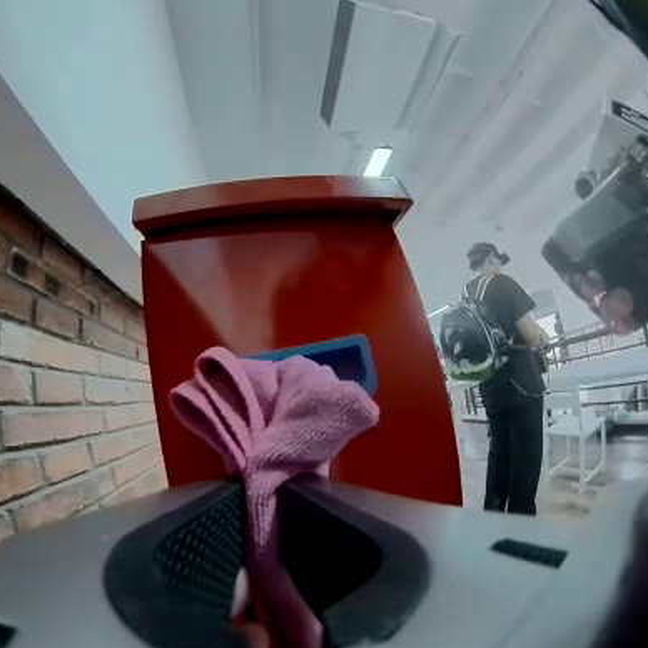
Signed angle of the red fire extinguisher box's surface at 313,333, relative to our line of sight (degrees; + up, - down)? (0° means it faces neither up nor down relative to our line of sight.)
15
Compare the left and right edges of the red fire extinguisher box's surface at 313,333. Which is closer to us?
the left edge
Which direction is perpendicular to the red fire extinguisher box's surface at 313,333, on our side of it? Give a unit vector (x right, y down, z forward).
(0.24, -0.28, -0.93)
